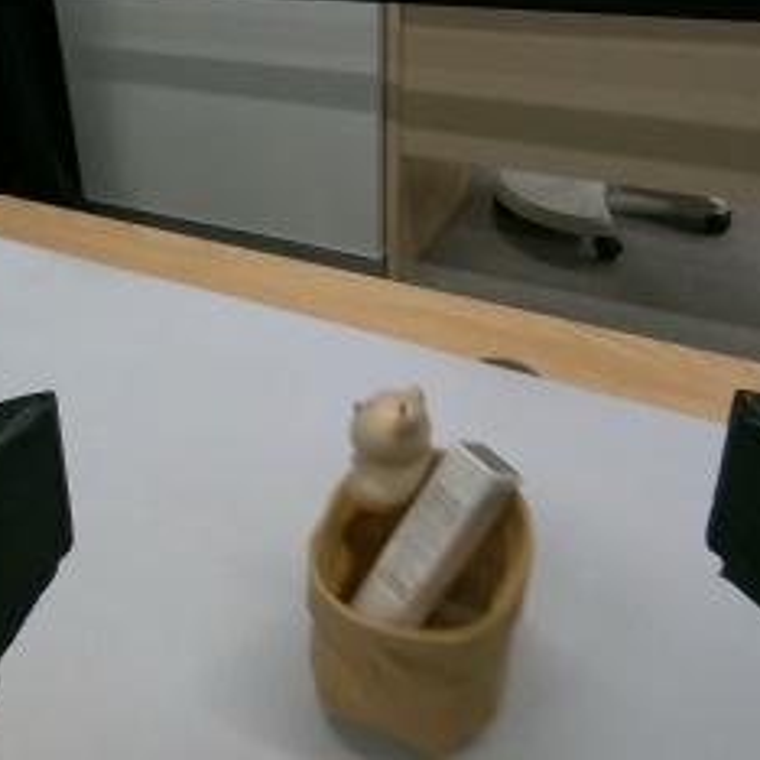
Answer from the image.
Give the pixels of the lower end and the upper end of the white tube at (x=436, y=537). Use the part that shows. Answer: (x=374, y=625) and (x=496, y=452)
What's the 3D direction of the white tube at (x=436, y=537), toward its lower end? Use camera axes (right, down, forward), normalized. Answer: x=-0.53, y=0.83, z=0.16
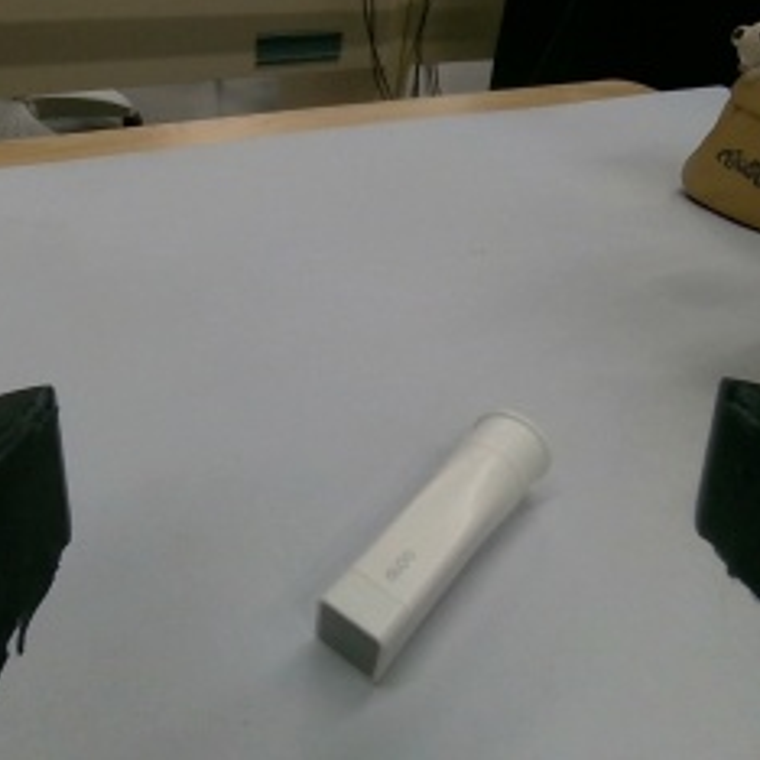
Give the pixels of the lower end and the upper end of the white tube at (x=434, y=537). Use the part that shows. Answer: (x=334, y=652) and (x=533, y=424)
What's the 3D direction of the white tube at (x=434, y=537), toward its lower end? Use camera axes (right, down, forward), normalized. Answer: x=-0.58, y=0.47, z=-0.67
